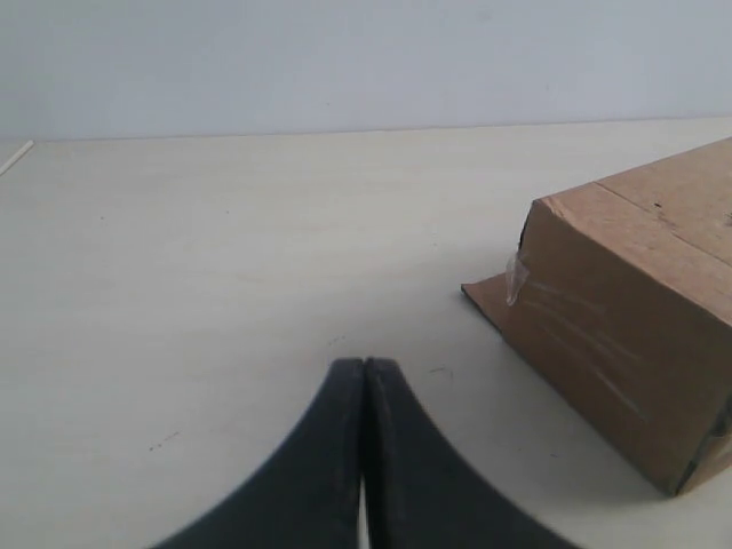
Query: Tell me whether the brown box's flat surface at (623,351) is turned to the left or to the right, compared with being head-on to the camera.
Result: to the left
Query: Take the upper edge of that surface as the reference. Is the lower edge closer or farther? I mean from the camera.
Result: farther
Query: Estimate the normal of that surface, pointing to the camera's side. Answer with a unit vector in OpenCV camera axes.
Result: (-0.85, 0.29, -0.43)
